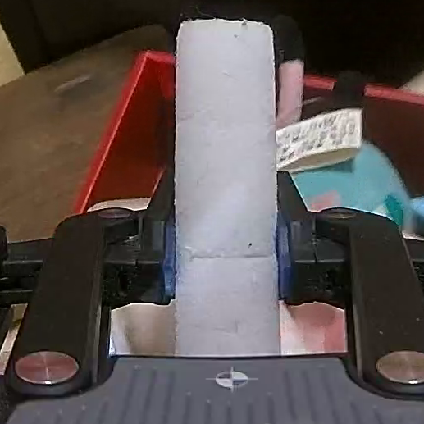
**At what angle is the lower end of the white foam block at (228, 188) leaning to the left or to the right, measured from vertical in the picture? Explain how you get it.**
Ends: lower (228, 357); upper (229, 19)
Result: 0°.

